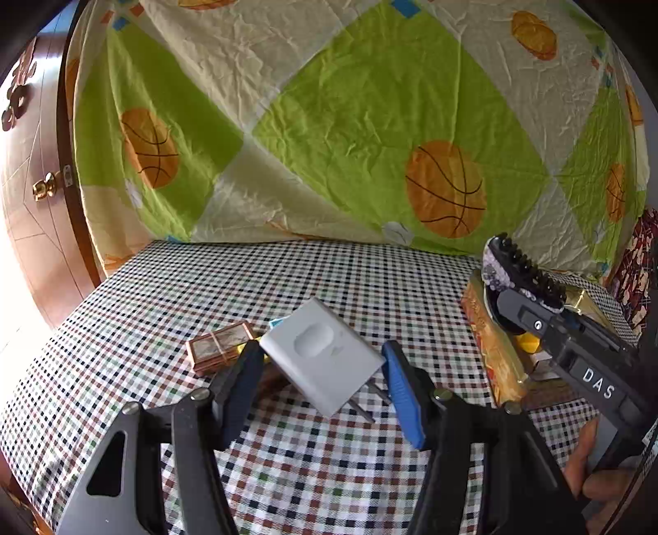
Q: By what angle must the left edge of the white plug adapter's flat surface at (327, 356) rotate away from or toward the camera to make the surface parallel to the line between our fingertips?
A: Turn it away from the camera by 1 degree
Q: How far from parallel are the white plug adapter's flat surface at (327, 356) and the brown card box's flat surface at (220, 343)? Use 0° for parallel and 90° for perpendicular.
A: 26 degrees
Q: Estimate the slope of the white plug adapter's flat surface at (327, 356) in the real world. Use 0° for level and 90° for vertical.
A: 25 degrees
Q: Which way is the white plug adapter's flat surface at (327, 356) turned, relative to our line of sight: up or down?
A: Up
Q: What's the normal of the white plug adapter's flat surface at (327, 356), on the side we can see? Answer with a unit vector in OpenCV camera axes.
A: x=0.05, y=-0.56, z=-0.83
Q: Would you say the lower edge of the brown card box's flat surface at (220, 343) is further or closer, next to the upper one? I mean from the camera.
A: Closer
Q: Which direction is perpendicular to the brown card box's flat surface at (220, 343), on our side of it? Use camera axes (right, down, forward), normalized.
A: x=0.01, y=-0.87, z=-0.50
